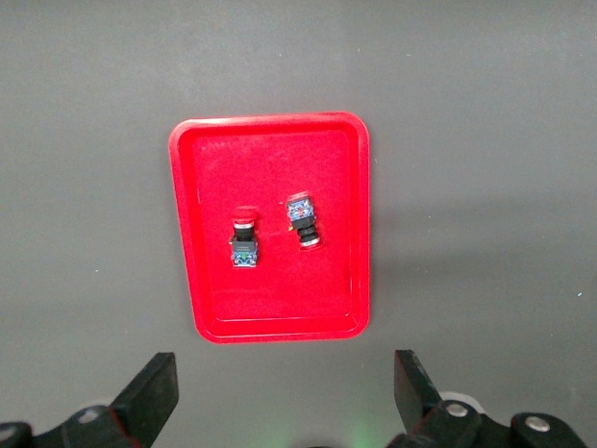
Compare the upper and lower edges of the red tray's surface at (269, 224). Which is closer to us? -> Upper
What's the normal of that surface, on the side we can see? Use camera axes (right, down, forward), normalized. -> (-0.03, 0.26, -0.97)
